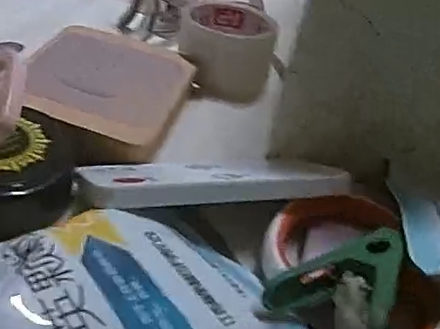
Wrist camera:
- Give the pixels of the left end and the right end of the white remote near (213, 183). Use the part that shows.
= (77, 191) and (349, 178)
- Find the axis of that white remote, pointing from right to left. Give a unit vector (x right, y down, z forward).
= [-0.93, 0.03, -0.37]
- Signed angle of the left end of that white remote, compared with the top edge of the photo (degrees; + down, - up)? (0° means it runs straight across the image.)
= 3
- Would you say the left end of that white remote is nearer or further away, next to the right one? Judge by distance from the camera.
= Nearer
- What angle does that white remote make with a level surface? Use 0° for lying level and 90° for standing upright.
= 2 degrees
